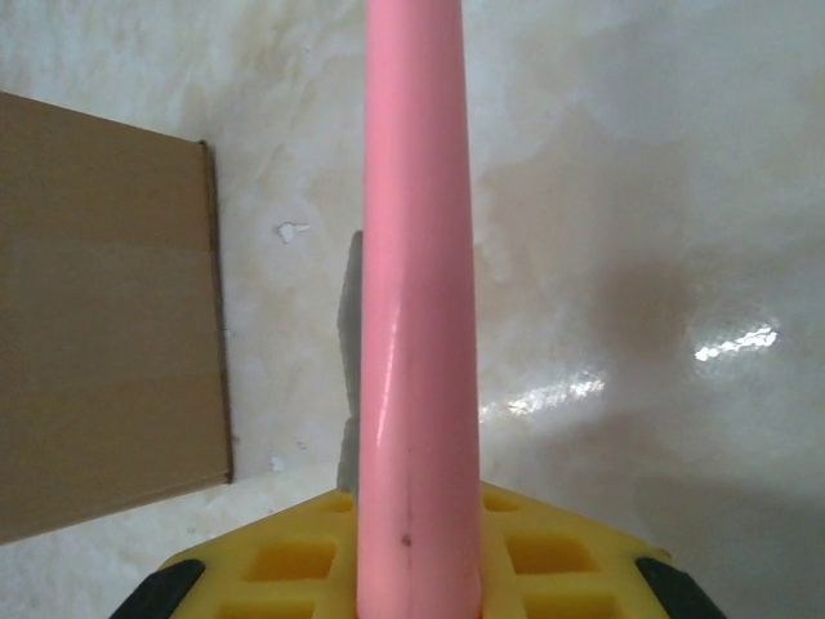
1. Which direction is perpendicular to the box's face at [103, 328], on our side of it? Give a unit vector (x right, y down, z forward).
[0.77, -0.13, -0.63]
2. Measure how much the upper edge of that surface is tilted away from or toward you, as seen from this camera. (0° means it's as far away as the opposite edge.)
6 degrees away from me
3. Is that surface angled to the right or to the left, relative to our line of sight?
To the right
